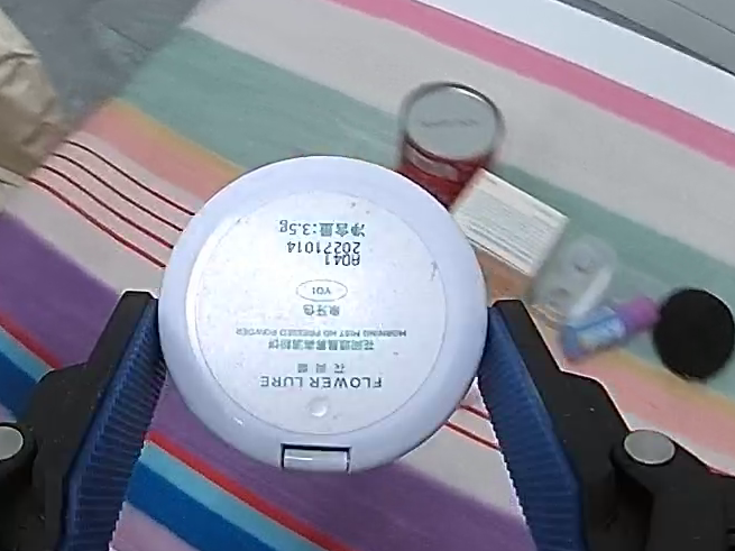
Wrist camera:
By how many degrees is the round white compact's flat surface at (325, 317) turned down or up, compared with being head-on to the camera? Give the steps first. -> Normal (right, down, forward): x=0.01, y=-0.24, z=-0.97
Result: 10° up
